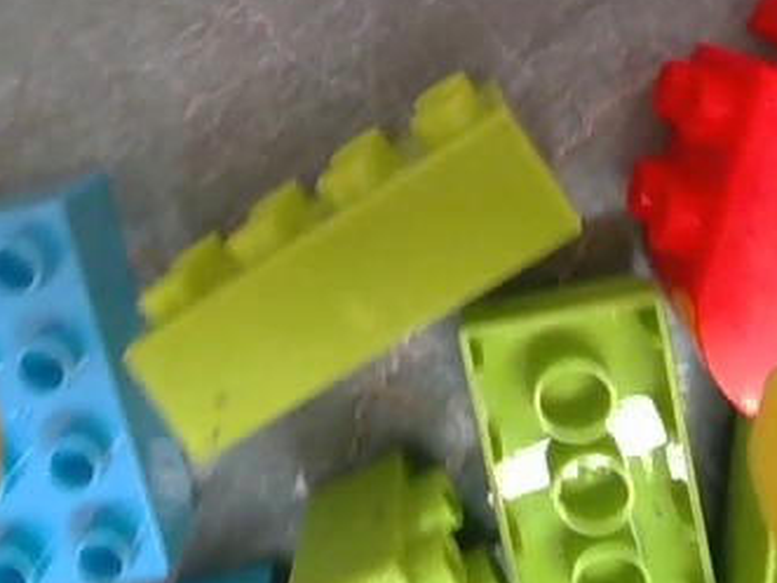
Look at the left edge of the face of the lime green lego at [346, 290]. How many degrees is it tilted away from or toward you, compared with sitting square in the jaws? 3° away
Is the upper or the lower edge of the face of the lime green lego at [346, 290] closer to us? upper
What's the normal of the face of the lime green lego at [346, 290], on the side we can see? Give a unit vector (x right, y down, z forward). (-0.05, 0.35, -0.94)
